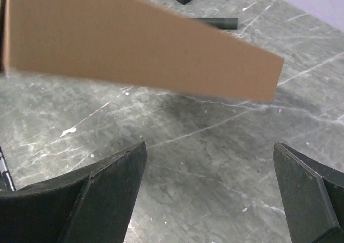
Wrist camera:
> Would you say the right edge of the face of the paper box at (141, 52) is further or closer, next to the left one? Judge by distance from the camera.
further
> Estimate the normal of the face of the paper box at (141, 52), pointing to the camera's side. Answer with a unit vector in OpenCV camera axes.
(0.53, 0.31, -0.79)
